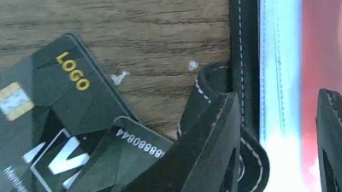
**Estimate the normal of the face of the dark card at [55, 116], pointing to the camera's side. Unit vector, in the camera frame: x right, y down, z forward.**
(-0.08, 0.20, -0.98)

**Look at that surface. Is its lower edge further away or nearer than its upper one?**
Further away.

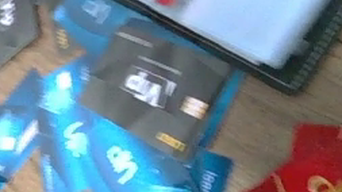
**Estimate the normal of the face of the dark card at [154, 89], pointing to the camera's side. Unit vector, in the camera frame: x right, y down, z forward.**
(-0.50, -0.32, -0.80)

